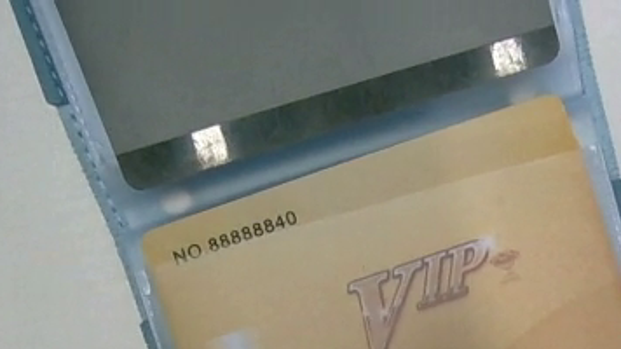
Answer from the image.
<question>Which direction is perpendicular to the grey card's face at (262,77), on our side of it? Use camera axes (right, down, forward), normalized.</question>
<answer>(-0.16, -0.15, -0.98)</answer>
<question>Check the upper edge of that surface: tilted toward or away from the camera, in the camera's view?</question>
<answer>Away</answer>
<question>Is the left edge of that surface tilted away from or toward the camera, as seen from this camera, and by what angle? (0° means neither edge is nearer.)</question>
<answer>Away by 13 deg</answer>
